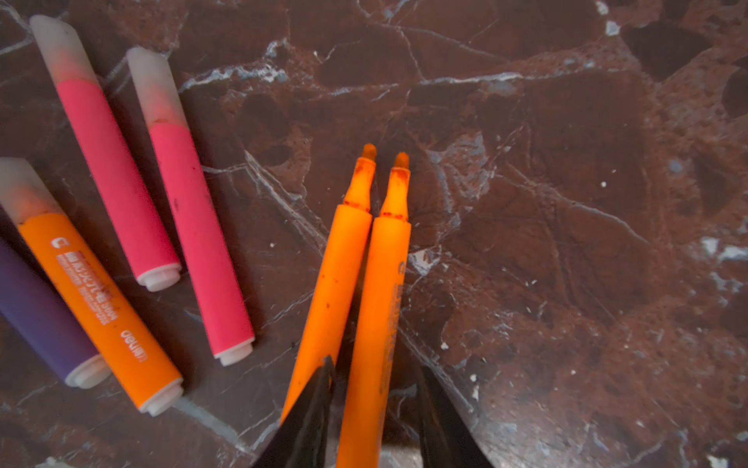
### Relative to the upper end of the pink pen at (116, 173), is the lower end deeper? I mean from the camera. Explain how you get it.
Ends: lower (164, 288); upper (49, 16)
Axis, upper to lower (right, down, forward): x=0.50, y=0.85, z=-0.13
Result: nope

